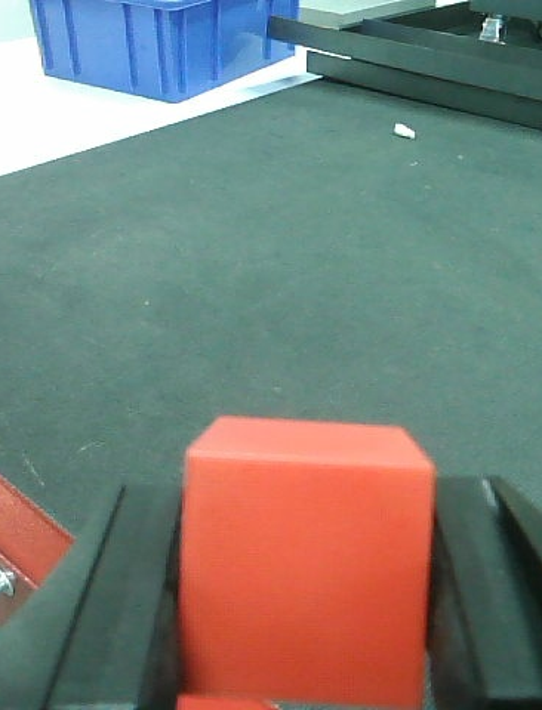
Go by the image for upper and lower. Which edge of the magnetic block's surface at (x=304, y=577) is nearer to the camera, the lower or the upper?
the upper edge

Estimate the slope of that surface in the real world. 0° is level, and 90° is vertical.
68°

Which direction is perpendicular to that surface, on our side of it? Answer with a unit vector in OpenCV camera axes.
x=-0.02, y=0.23, z=-0.97

